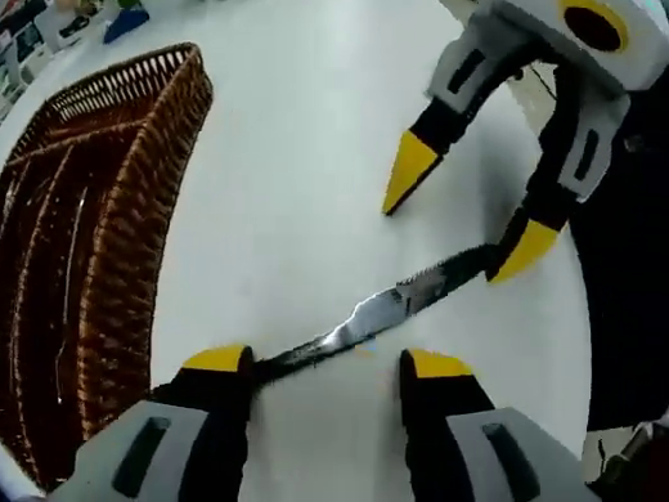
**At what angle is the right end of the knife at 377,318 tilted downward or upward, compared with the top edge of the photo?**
up by 29 degrees

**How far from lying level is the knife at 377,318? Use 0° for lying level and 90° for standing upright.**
0 degrees

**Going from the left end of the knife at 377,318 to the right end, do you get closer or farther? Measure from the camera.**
farther

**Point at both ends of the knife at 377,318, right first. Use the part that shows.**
493,241 and 251,376

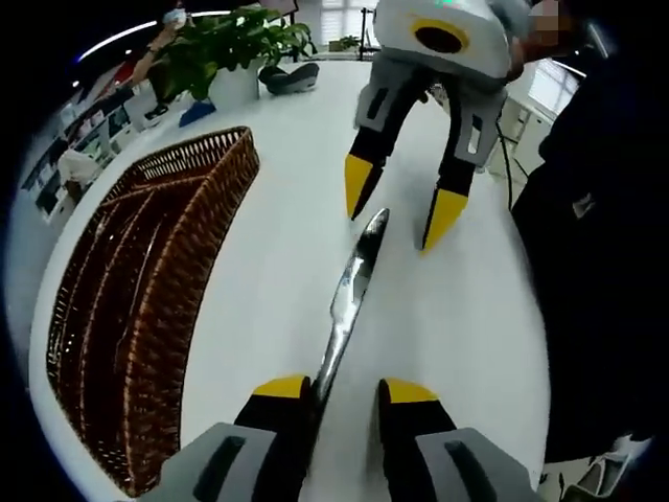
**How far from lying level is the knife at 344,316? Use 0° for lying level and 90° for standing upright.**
3 degrees

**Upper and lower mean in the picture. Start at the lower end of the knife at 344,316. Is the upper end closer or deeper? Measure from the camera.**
deeper

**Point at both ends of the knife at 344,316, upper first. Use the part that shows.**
378,205 and 309,425

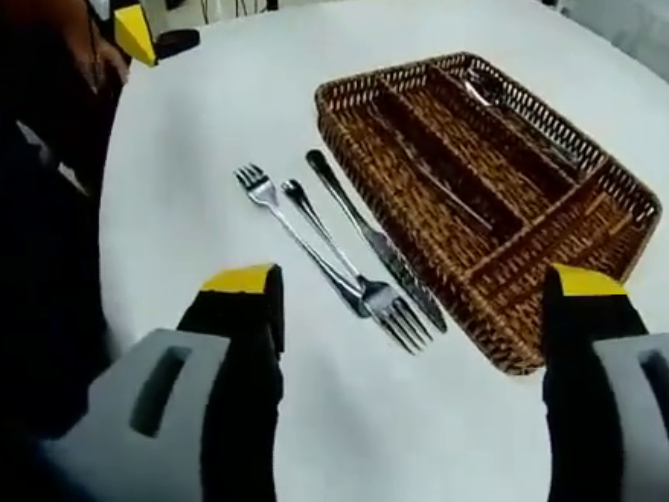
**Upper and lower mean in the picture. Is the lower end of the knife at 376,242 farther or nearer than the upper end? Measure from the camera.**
nearer

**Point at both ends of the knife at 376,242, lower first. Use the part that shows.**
450,327 and 308,151

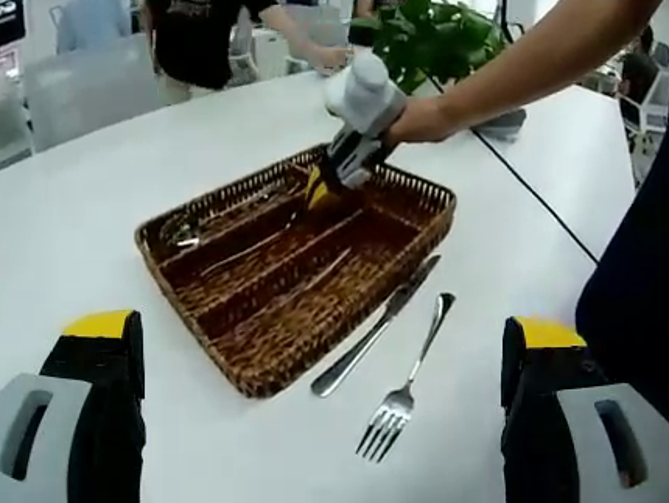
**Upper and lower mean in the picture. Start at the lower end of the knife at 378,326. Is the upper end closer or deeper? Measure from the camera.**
deeper

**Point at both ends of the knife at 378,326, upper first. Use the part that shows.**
435,253 and 316,395

